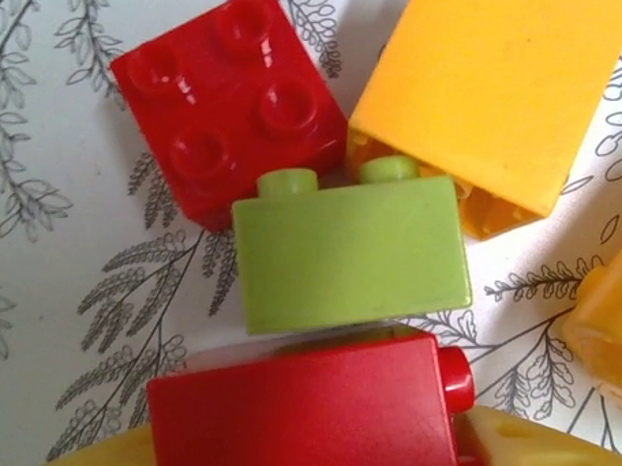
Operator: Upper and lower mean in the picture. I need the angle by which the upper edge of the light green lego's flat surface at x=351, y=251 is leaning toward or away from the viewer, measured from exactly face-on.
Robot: 6 degrees away
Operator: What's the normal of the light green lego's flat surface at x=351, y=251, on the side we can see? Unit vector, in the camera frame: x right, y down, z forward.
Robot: (-0.04, -0.14, -0.99)
